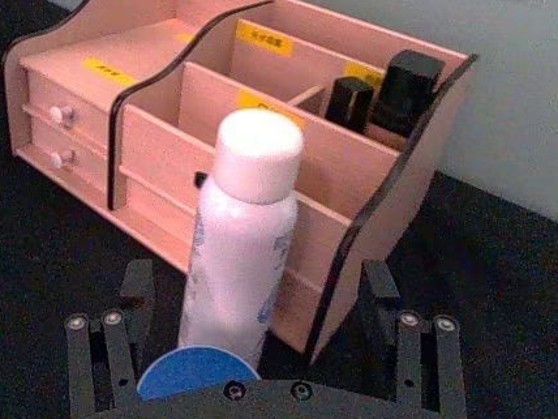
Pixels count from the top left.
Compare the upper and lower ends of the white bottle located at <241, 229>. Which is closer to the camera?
Upper

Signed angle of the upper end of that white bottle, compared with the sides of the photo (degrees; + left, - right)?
-9

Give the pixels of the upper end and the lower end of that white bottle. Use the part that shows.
<261, 109> and <219, 360>

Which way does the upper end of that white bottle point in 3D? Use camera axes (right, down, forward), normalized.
(0.17, -0.81, -0.56)

